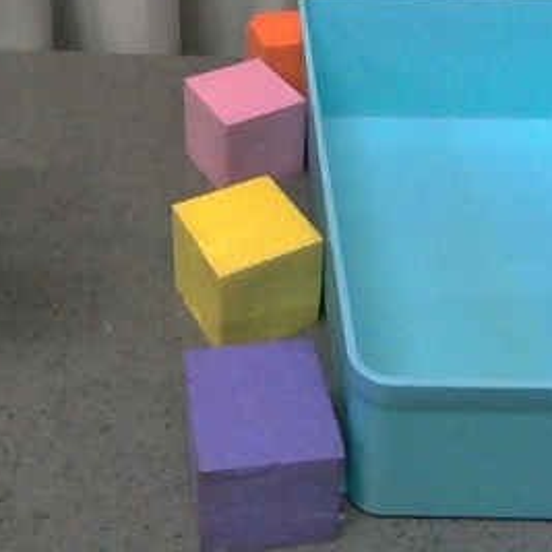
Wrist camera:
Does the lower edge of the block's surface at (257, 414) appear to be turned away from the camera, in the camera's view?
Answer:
No
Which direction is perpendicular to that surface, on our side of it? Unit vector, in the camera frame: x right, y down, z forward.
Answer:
(0.06, -0.71, -0.70)
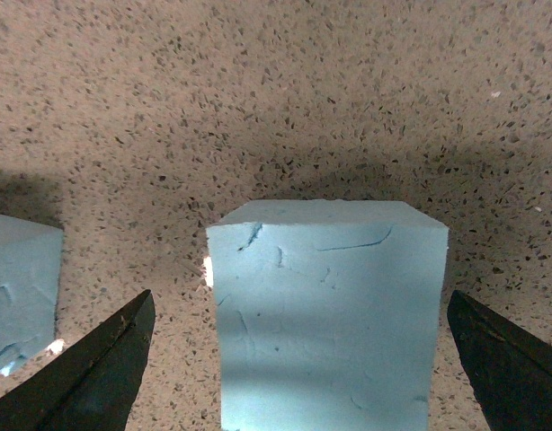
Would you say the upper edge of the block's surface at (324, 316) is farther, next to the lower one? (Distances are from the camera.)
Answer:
No
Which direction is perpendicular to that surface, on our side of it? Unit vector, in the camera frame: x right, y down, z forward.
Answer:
(-0.15, 0.15, -0.98)
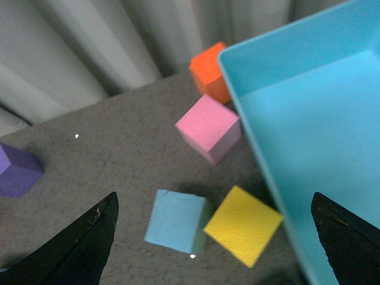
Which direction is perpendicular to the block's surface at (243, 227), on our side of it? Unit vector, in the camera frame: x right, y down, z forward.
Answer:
(-0.25, -0.41, -0.88)
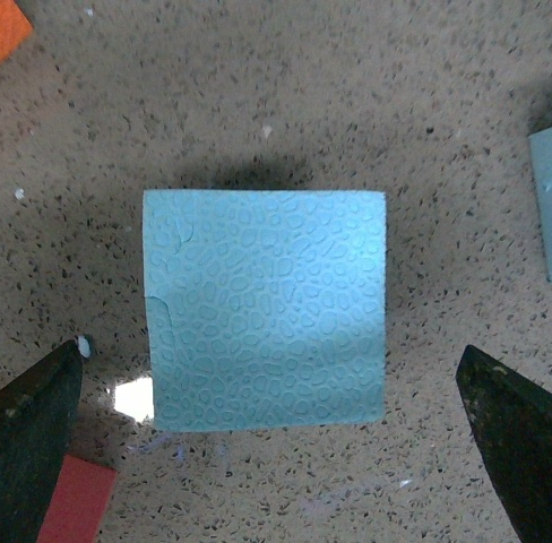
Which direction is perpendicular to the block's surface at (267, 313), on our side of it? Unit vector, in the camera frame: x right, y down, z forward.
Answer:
(0.19, 0.01, -0.98)
